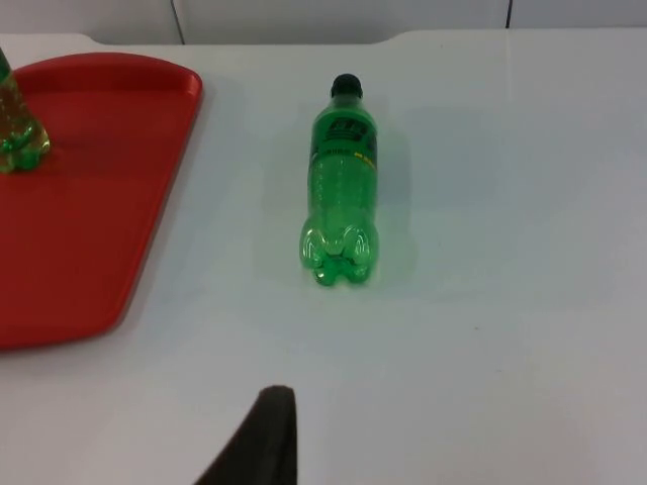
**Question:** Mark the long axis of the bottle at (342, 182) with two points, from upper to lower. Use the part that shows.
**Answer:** (344, 74) and (340, 285)

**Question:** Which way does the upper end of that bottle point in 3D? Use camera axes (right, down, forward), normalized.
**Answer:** (0.03, -0.81, 0.59)

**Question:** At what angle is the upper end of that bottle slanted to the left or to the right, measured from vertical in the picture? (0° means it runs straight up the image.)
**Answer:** 1° right

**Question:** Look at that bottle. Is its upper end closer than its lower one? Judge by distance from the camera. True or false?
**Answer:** false

